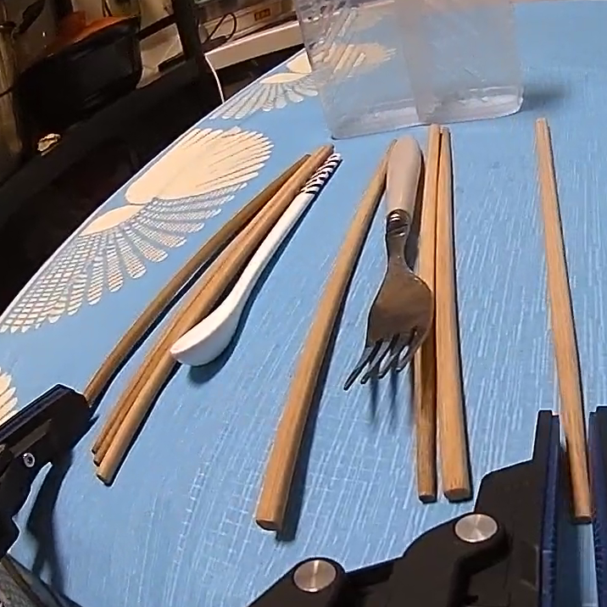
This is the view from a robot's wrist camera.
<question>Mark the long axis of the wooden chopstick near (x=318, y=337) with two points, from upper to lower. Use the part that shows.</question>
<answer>(x=392, y=150) and (x=267, y=529)</answer>
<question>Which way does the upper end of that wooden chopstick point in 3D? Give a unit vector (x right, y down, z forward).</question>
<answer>x=0.27, y=-0.62, z=0.73</answer>
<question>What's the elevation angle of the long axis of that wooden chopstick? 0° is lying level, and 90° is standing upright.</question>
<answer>1°</answer>
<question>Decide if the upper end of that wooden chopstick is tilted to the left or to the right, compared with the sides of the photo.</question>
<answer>right</answer>
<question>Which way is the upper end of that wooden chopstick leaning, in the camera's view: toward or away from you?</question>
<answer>away</answer>
